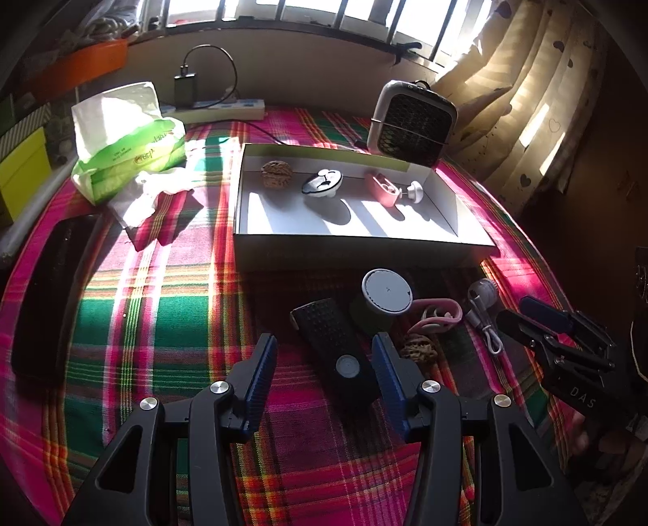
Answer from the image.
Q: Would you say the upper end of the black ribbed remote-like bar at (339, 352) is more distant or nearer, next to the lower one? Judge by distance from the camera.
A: More distant
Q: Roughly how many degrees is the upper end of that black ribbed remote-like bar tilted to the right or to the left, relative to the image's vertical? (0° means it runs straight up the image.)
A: To the left by 31°
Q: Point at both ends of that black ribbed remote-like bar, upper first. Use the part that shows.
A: (308, 300) and (370, 403)
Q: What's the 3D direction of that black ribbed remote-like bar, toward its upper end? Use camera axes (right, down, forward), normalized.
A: [-0.48, -0.72, 0.50]
